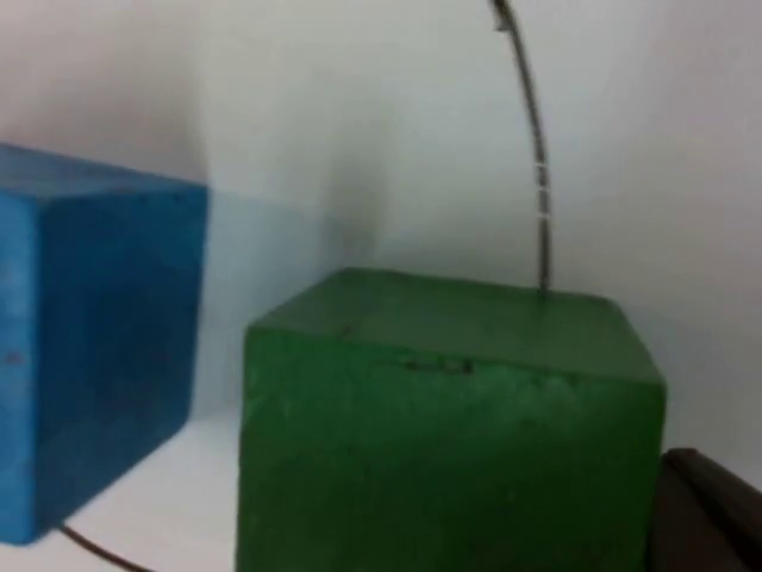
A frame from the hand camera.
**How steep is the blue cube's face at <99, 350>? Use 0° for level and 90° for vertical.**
88 degrees

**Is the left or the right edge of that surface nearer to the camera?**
The left edge

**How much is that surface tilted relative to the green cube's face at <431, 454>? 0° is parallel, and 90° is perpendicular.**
88 degrees

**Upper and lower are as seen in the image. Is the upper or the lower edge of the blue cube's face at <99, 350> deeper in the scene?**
The lower edge

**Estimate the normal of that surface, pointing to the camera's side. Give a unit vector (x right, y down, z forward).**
(0.96, 0.16, -0.22)

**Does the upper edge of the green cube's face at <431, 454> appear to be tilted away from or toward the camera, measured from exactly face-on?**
Toward the camera

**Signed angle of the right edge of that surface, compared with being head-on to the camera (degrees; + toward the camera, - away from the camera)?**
8

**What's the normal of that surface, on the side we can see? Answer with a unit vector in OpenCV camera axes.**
(-0.20, 0.11, -0.97)

